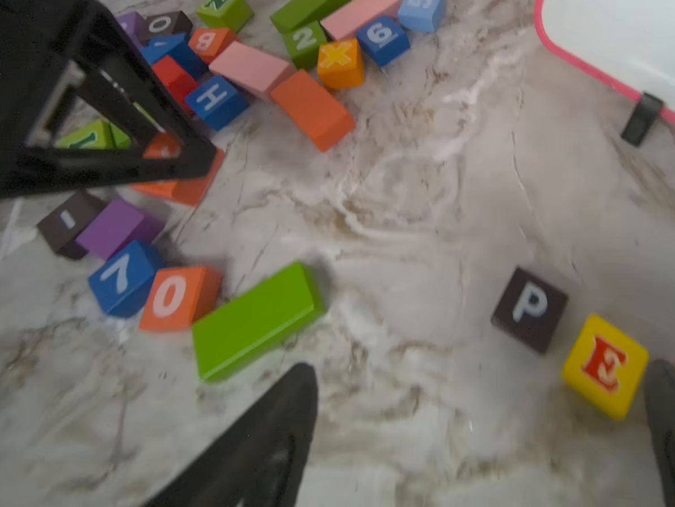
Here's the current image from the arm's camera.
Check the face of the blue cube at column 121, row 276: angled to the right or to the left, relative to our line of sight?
to the left
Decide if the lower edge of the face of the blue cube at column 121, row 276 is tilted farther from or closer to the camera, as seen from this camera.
closer to the camera
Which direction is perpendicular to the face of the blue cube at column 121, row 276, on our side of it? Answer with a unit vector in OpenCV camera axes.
[-0.40, -0.31, -0.86]
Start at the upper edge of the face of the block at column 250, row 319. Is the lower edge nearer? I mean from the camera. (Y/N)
Y
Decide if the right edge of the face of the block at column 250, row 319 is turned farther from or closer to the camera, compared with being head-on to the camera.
closer to the camera
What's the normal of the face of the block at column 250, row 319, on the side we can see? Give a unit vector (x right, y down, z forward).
[-0.40, -0.32, -0.86]
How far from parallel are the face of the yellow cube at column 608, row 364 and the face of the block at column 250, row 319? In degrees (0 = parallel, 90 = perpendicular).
0°
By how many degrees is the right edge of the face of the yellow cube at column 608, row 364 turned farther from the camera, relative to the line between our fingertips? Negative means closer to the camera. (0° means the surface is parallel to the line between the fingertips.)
-5
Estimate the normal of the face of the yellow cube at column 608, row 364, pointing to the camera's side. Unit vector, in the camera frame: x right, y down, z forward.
[-0.40, -0.32, -0.86]
